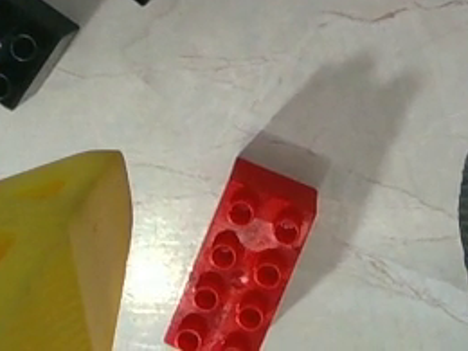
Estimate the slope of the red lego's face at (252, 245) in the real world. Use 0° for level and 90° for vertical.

3°

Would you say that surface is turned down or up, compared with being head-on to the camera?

down

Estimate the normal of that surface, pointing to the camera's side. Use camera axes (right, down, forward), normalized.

x=-0.10, y=0.35, z=-0.93

